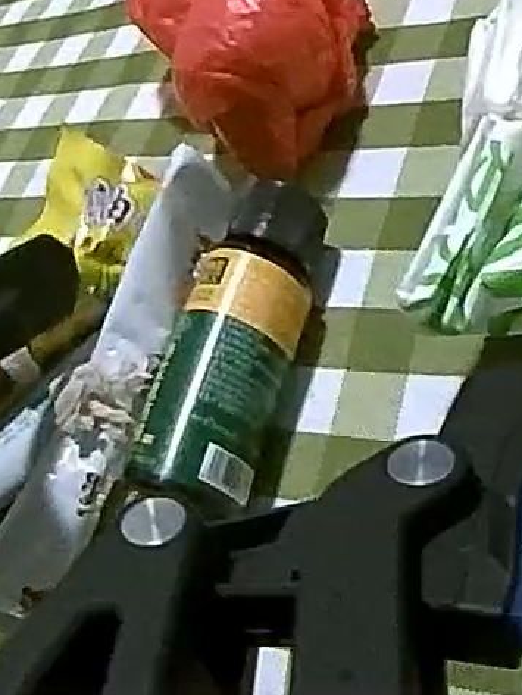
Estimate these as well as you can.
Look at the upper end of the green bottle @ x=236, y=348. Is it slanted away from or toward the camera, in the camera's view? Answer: Away
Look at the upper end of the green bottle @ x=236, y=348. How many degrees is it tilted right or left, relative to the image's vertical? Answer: Right by 19 deg
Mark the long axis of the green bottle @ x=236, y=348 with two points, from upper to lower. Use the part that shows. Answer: x=296, y=186 and x=185, y=511
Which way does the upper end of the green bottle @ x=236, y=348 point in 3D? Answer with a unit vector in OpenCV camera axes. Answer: (0.33, -0.86, 0.38)
